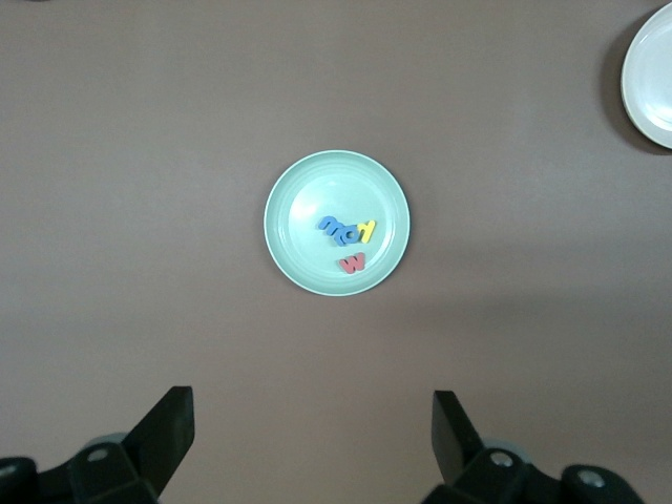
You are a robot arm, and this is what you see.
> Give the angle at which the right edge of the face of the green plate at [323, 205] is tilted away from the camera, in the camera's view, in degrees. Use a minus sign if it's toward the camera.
-4
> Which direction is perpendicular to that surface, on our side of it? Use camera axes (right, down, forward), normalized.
x=-0.04, y=0.07, z=-1.00
